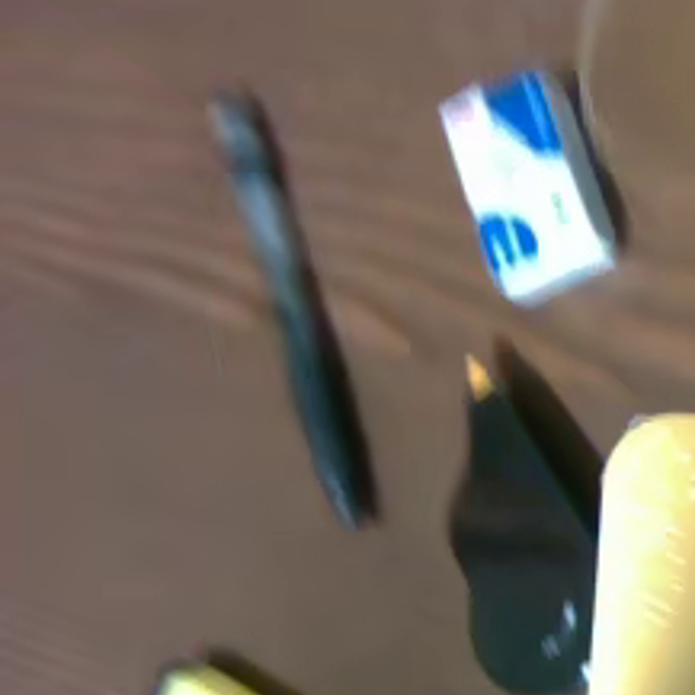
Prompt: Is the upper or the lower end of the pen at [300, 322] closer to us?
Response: Lower

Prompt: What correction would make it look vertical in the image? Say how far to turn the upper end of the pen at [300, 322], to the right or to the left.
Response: Turn it right by 17°

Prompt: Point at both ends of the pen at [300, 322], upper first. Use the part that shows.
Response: [233, 94] and [361, 526]

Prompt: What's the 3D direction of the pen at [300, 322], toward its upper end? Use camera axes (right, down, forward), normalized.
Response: x=-0.19, y=-0.87, z=0.45

